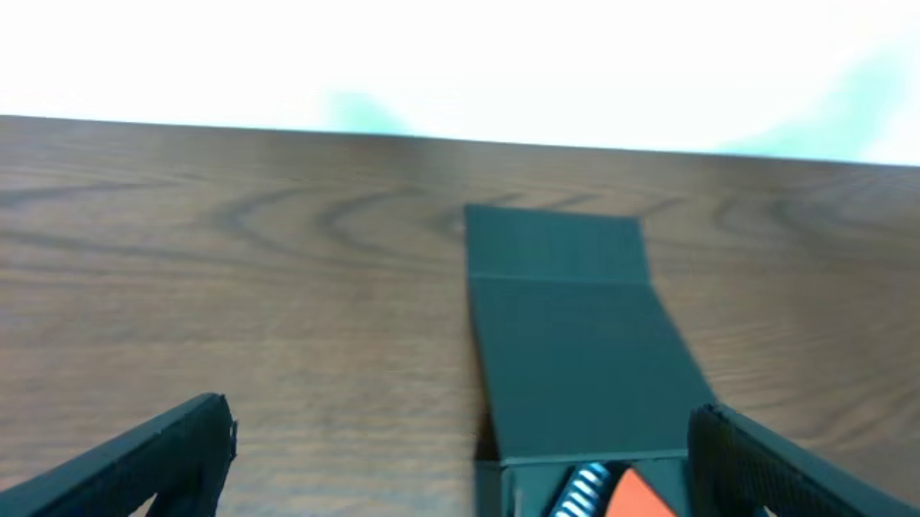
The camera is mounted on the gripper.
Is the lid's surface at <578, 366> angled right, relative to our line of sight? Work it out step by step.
Normal (right, down, forward): (0.17, -0.75, -0.64)
Result: Yes.
